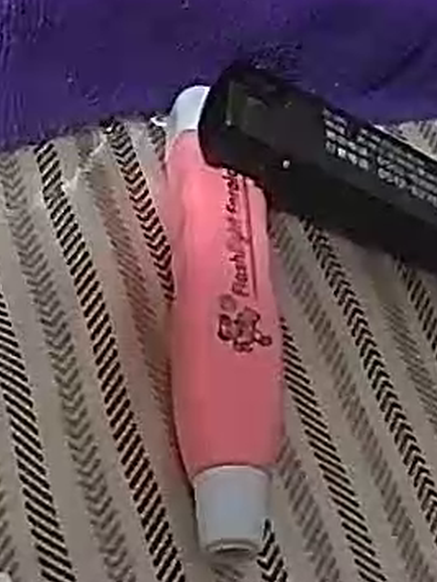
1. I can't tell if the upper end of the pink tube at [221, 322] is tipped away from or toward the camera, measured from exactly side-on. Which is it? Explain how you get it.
Ends: upper [189, 88]; lower [242, 557]
Axis, lower to upper (right, down, forward): (-0.10, -0.83, 0.56)
Result: away
